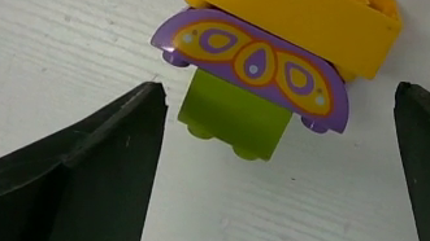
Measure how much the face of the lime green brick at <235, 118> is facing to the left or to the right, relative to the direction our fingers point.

9° left.

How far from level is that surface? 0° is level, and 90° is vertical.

4°.

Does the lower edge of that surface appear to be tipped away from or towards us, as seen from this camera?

Away.

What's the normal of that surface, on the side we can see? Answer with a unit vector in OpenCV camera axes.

(-0.25, 0.48, -0.84)

